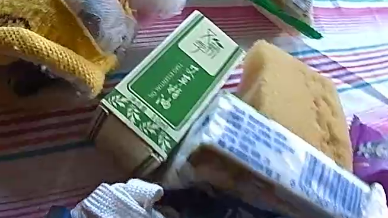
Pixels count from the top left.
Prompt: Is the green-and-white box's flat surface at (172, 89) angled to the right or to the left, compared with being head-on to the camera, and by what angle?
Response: 24° right

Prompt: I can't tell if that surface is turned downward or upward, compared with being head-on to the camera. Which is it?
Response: Up

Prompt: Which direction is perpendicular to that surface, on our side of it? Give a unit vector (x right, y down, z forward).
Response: (0.42, -0.42, -0.81)

